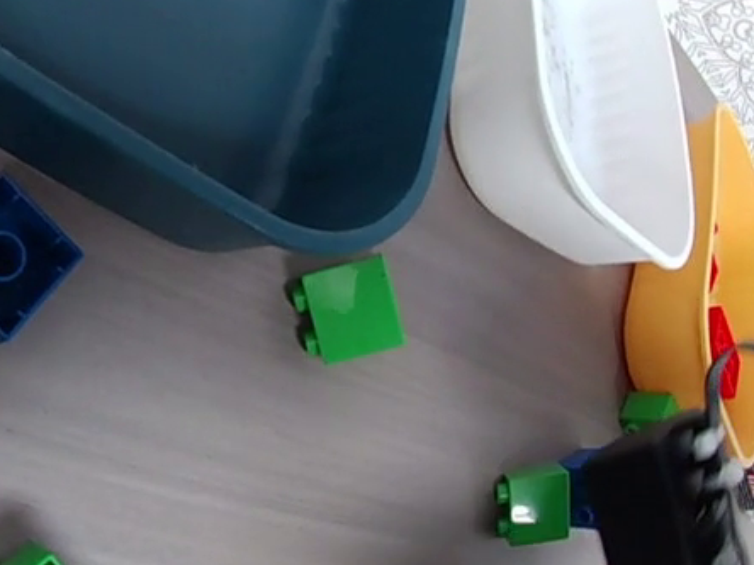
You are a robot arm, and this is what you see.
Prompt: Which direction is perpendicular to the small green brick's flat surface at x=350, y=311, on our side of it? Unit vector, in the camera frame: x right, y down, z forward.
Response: (0.29, -0.11, -0.95)

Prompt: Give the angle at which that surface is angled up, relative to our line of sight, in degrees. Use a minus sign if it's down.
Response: 4

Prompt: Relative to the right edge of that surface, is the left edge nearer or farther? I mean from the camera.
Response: nearer

